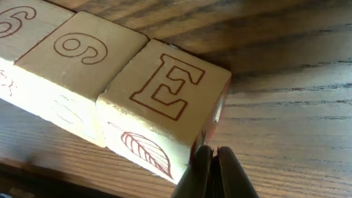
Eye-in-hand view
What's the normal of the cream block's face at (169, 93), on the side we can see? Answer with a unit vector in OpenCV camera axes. [0.07, -0.58, -0.81]
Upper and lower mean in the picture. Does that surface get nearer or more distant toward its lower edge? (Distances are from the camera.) nearer
